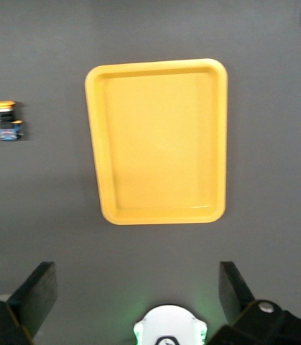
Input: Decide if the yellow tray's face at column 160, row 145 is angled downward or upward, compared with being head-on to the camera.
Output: Down
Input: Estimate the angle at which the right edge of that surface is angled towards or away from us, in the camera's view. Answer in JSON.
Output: {"direction": "towards", "degrees": 2}
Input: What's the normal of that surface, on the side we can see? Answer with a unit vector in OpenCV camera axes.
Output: (-0.06, 0.32, -0.95)
